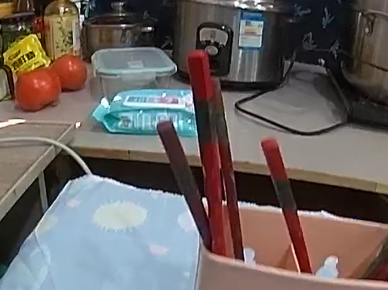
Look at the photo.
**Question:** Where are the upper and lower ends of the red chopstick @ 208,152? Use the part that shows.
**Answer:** 195,50 and 219,256

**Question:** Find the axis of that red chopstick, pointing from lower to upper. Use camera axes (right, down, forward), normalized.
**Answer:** (-0.12, -0.90, -0.42)

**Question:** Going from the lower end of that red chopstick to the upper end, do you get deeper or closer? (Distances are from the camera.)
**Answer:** closer

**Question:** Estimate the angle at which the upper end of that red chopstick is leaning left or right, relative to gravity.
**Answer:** left by 11°

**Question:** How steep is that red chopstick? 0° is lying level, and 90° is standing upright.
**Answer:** 79°

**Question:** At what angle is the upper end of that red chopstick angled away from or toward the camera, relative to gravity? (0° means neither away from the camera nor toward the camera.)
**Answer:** 0°

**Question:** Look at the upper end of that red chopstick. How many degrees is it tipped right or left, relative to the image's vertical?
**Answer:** left by 7°

